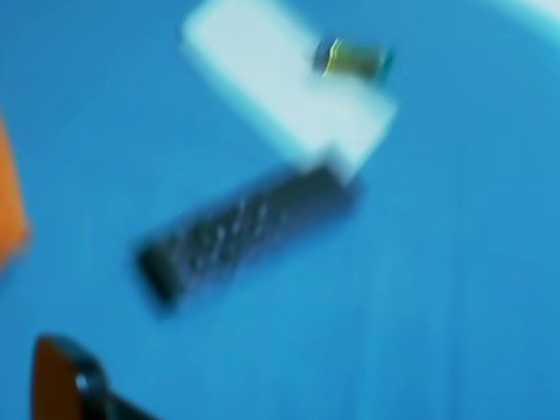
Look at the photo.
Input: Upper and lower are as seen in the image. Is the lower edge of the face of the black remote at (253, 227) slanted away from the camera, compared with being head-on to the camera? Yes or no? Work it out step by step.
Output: Normal (right, down, forward): [0.61, -0.49, -0.62]
Result: no
